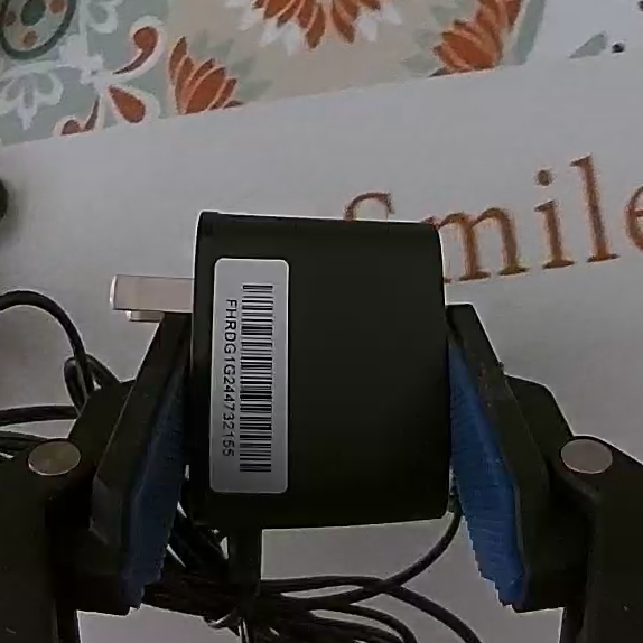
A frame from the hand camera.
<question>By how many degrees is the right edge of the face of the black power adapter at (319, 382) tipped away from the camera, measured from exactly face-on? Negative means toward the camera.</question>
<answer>4</answer>
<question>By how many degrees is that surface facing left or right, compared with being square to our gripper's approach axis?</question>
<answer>4° right</answer>
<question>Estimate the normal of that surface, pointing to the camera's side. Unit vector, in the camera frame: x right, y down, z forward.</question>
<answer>(0.07, -0.14, -0.99)</answer>
